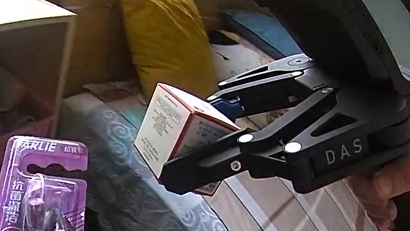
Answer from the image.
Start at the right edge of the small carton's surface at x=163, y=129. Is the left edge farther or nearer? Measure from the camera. farther
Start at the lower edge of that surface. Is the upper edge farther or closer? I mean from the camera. farther
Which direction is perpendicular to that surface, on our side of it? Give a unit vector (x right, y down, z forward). x=-0.74, y=-0.27, z=-0.61
